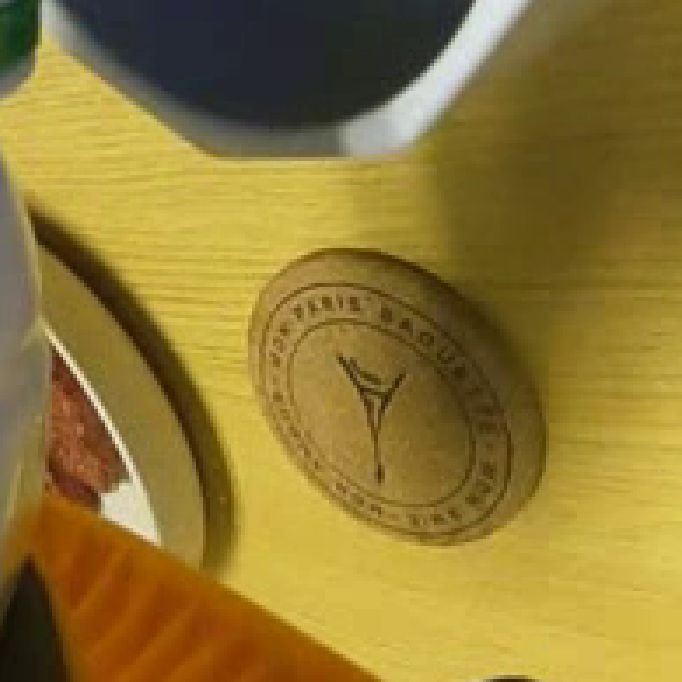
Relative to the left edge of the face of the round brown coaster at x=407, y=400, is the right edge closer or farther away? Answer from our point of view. closer
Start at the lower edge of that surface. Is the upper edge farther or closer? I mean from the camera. closer
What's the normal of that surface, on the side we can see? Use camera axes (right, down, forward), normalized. (-0.64, 0.47, -0.61)
